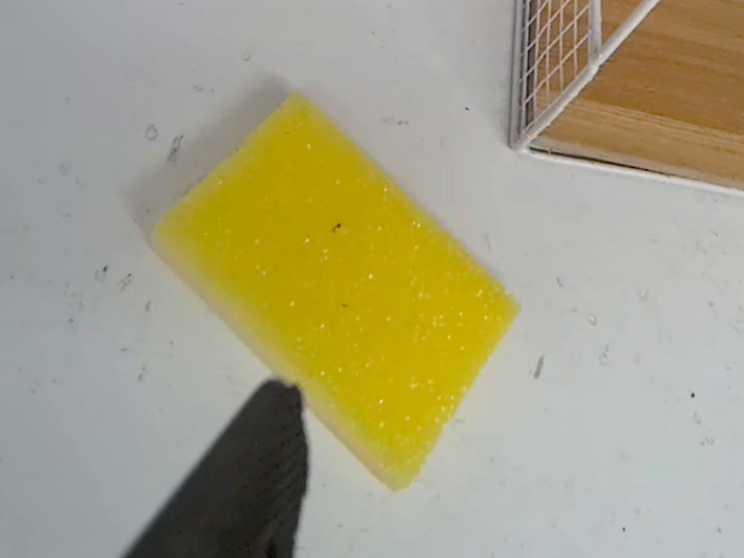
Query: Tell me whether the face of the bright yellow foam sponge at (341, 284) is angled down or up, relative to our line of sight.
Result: up
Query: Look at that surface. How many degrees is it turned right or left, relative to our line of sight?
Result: 12 degrees right
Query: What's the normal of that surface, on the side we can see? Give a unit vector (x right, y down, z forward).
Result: [0.23, -0.25, -0.94]
